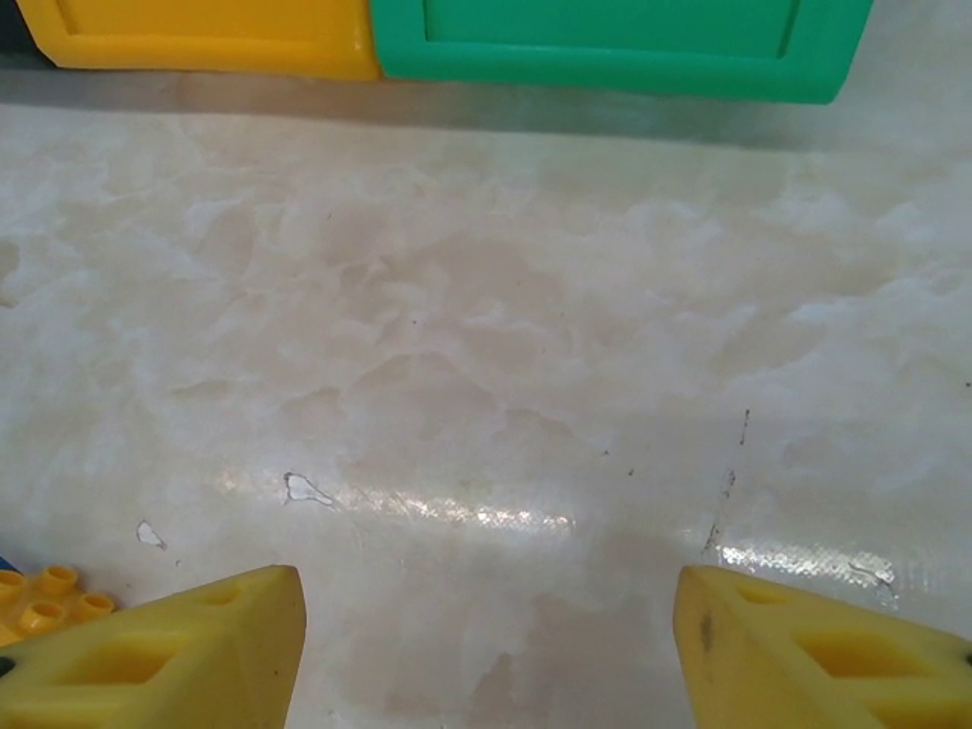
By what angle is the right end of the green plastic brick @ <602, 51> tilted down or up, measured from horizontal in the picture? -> 2° down.
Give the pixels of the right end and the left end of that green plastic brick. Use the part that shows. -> <855, 61> and <373, 44>
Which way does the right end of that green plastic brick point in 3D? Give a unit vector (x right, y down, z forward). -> (0.97, 0.14, -0.21)
